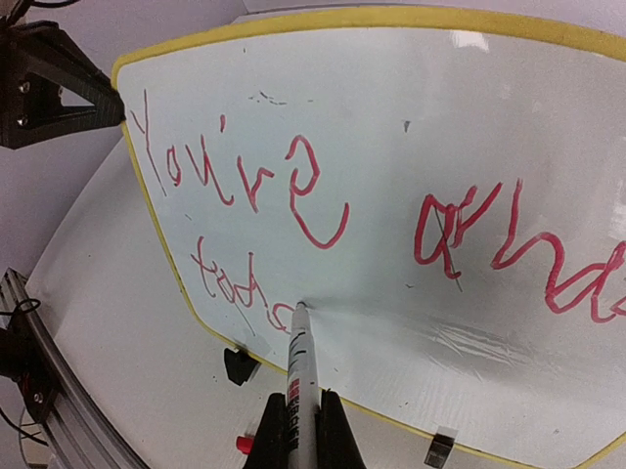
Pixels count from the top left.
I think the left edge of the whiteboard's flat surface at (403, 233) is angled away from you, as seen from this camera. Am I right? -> yes
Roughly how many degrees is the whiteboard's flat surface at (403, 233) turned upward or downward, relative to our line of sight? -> 34 degrees down
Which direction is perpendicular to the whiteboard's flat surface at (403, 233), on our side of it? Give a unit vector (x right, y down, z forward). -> x=-0.52, y=0.54, z=-0.67
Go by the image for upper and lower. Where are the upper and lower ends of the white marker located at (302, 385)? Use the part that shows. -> (301, 303) and (303, 468)
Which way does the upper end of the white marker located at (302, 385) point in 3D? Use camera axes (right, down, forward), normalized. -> x=-0.04, y=-0.23, z=0.97
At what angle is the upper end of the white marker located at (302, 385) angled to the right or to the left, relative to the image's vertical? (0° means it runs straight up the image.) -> 1 degree left
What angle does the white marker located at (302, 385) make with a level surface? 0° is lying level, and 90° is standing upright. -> 43 degrees
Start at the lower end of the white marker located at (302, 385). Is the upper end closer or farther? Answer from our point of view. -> farther
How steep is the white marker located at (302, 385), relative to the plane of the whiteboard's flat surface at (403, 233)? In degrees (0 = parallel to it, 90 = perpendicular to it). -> 49 degrees
